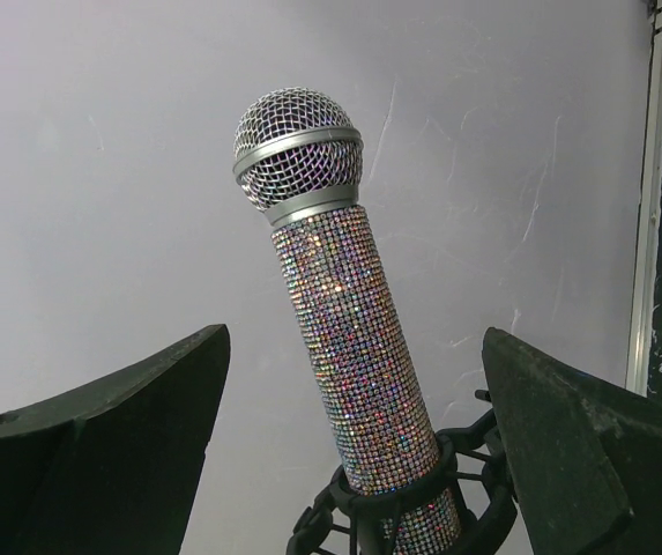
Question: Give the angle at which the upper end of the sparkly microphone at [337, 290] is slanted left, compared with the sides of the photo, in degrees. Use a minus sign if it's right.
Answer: 17

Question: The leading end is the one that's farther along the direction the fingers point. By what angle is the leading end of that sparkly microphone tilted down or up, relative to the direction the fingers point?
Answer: Up by 44°.

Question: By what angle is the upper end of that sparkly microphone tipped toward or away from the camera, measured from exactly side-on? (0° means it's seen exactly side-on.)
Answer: Toward by 5°.

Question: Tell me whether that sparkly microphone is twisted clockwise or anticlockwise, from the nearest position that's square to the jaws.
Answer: Anticlockwise.

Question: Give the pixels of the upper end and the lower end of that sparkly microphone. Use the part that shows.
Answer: [276, 91] and [399, 490]

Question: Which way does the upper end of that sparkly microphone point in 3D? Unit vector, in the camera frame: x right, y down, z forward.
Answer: (-0.29, -0.95, -0.04)

